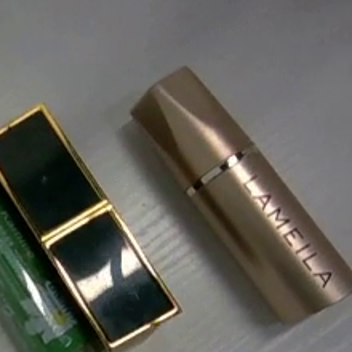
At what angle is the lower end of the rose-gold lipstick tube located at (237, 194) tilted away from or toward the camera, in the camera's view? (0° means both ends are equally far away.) 4 degrees toward
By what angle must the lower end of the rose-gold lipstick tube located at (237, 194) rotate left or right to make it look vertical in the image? Turn it 37 degrees left
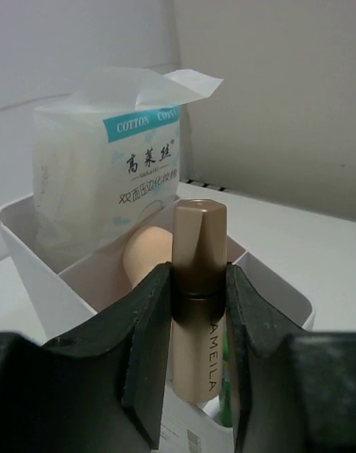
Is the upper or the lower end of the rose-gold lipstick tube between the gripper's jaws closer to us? Upper
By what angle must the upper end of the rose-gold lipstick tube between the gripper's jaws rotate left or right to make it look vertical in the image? Turn it 1 degree left
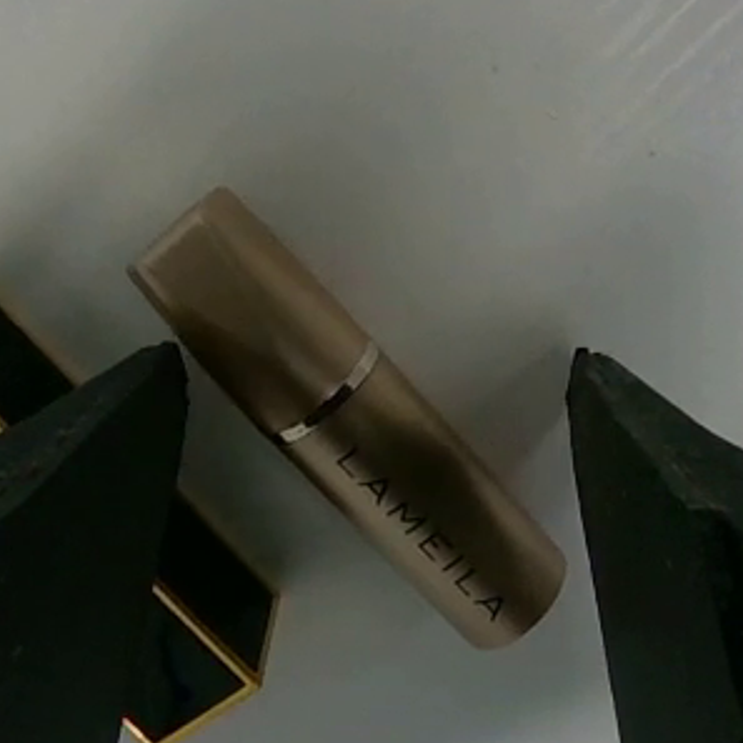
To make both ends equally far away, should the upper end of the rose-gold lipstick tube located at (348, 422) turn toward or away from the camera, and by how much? Turn it 18 degrees away from the camera
